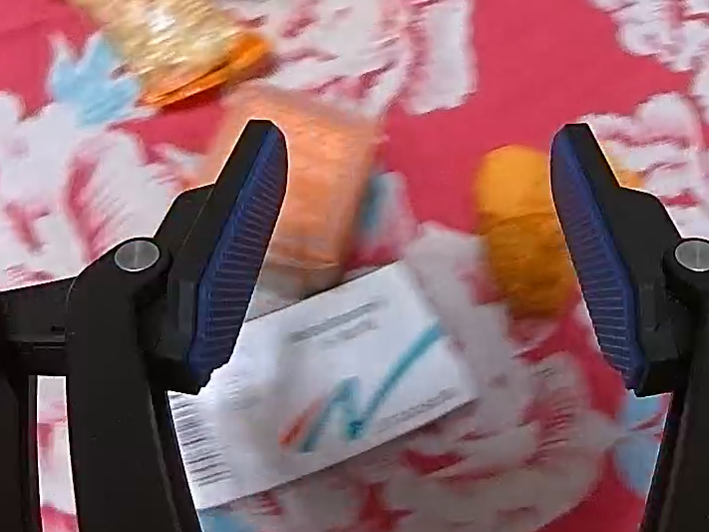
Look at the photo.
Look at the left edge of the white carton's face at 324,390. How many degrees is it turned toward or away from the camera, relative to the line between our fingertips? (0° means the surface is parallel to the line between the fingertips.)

8° toward.

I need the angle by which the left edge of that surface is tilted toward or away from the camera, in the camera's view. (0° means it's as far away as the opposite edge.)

0°.

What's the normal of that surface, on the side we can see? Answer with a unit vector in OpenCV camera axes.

(0.05, -0.28, -0.96)

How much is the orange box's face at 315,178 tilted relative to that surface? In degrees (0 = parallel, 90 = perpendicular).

2°.

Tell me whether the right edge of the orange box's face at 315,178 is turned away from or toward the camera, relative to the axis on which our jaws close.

Away.

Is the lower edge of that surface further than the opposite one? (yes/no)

No.

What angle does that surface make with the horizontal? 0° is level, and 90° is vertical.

2°.

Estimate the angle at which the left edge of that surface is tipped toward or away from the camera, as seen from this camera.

2° toward.

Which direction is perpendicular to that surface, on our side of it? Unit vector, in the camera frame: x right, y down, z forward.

(0.08, -0.29, -0.95)

